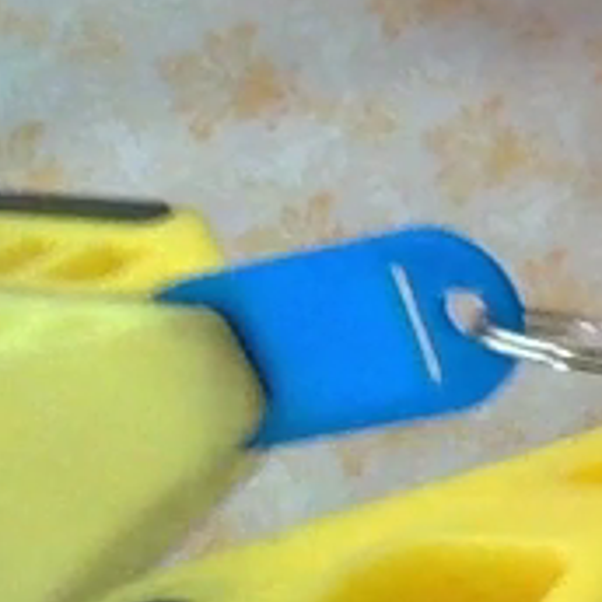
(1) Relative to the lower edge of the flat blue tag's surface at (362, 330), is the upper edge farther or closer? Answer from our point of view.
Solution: Closer
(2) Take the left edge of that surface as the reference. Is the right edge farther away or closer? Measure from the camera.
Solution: Closer
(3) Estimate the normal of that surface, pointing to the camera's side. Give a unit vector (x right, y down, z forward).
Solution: (-0.55, 0.40, -0.74)
